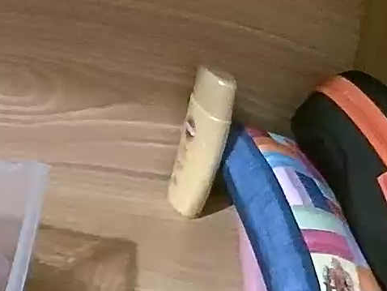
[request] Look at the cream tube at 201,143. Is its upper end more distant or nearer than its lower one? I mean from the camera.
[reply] nearer
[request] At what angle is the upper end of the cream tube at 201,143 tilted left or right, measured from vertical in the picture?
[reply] 14 deg right
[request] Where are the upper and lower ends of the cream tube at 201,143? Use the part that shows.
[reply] 216,68 and 181,216
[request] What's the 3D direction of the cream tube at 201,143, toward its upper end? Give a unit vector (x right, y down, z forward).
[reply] [0.26, -0.87, -0.41]
